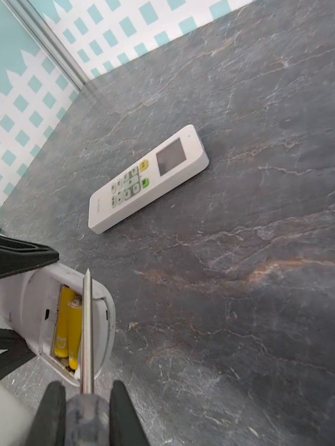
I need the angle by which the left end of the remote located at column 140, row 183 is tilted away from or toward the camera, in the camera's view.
17 degrees away.
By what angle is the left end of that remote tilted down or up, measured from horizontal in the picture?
35 degrees down.
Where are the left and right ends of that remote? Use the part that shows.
column 85, row 221 and column 202, row 140
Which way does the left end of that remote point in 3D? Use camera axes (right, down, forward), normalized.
x=-0.84, y=0.47, z=0.26
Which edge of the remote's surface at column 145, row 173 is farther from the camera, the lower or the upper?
Upper.
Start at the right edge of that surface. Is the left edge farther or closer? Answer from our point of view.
Farther.
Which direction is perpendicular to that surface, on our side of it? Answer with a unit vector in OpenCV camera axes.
x=-0.51, y=-0.55, z=-0.66
